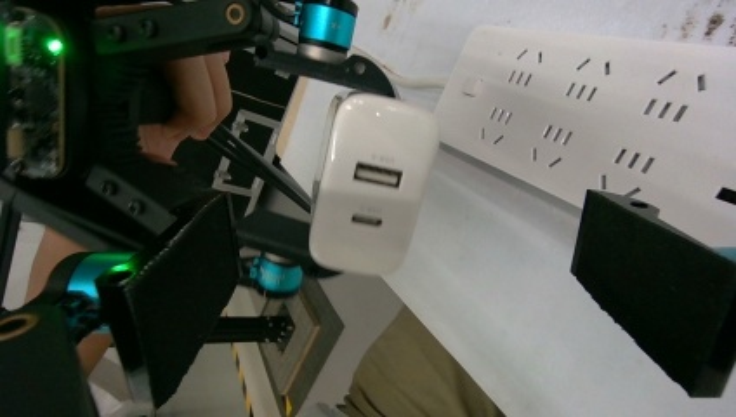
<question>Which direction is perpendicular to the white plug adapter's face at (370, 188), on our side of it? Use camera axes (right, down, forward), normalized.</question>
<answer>x=0.05, y=0.32, z=-0.95</answer>
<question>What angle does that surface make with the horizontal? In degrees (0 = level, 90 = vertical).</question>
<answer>61 degrees</answer>
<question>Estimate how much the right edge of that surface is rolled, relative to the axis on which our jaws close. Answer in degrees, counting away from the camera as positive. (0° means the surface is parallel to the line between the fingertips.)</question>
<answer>2</answer>
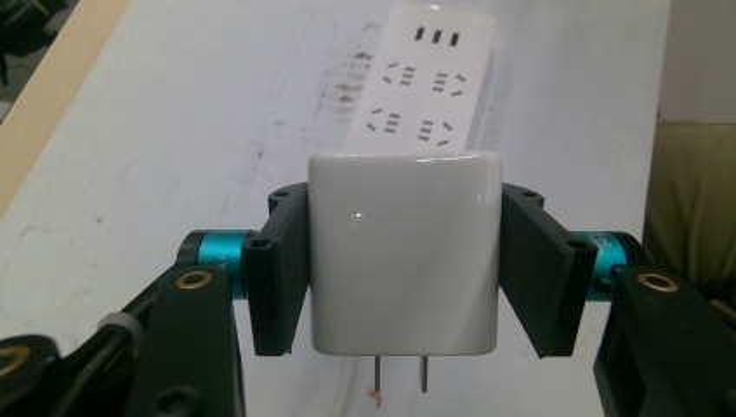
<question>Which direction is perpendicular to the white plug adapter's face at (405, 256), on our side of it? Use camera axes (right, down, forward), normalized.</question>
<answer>x=-0.05, y=0.11, z=-0.99</answer>
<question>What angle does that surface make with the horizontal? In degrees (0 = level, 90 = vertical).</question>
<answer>25 degrees</answer>
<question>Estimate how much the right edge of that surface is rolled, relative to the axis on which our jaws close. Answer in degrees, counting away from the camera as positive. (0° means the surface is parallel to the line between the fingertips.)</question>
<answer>-3</answer>
